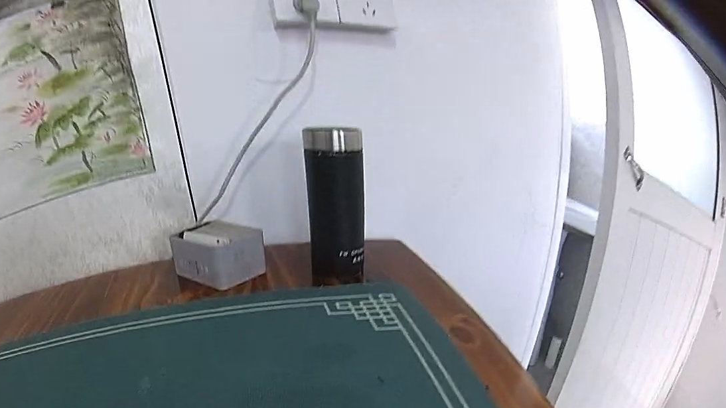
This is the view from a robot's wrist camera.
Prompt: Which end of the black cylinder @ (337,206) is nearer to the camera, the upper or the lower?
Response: upper

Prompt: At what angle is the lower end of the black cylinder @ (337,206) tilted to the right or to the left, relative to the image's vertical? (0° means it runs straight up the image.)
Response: right by 2 deg

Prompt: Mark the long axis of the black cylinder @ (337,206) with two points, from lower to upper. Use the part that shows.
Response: (337,285) and (332,127)

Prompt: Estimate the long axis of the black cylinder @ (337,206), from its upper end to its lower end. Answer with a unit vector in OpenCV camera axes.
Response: [-0.04, 0.97, 0.22]

